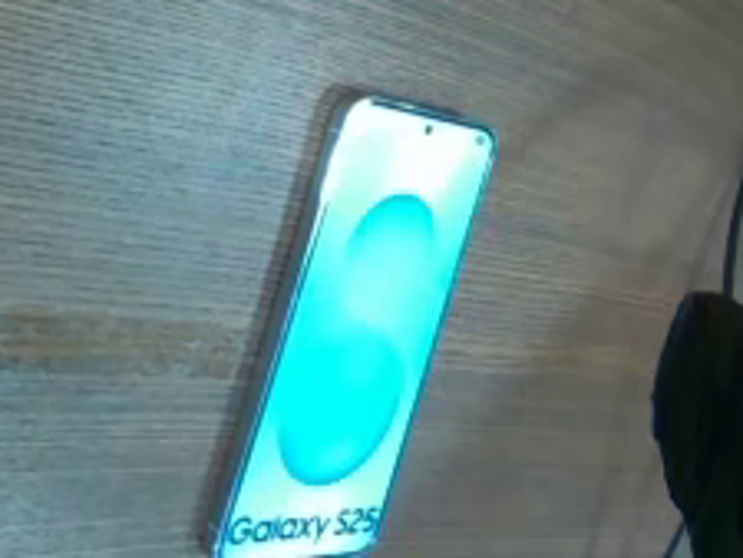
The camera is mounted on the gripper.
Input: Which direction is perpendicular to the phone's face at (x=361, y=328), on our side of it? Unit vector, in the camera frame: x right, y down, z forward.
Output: x=0.68, y=0.35, z=-0.65
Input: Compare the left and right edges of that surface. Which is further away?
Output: Right
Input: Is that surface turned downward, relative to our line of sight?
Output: Yes
